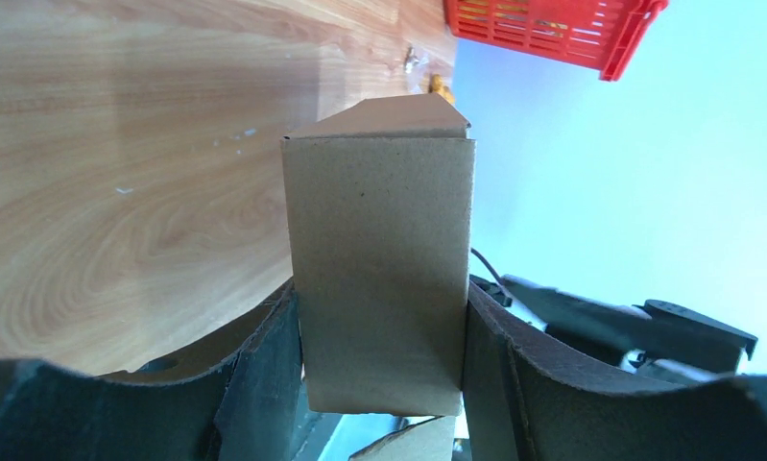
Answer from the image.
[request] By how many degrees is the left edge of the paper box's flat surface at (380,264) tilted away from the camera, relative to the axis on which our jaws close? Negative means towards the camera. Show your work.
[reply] Normal (right, down, forward): (-0.01, 0.34, -0.94)
Line between the fingertips: (1.00, 0.01, 0.01)
Result: 1
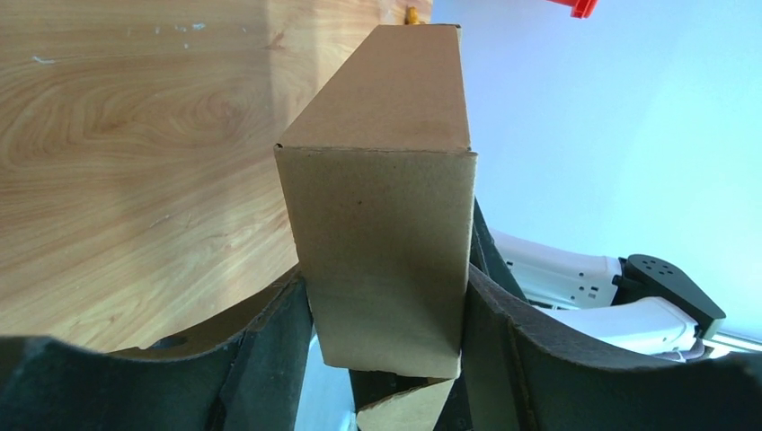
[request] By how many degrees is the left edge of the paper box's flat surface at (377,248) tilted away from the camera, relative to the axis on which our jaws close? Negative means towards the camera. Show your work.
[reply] Normal (right, down, forward): (-0.09, 0.59, -0.80)
Line between the fingertips: (1.00, 0.01, -0.01)
Result: 4
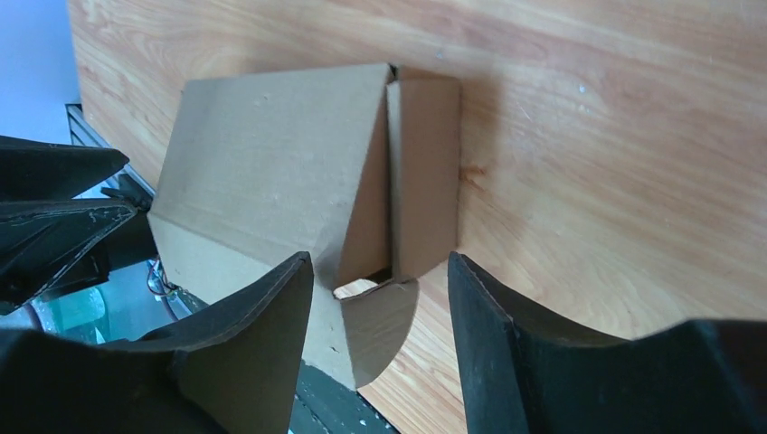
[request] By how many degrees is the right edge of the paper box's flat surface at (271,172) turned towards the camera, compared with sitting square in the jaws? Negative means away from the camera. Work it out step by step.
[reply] Normal (right, down, forward): (-0.57, -0.17, -0.80)
Line between the fingertips: (1.00, -0.01, -0.01)
Result: 34
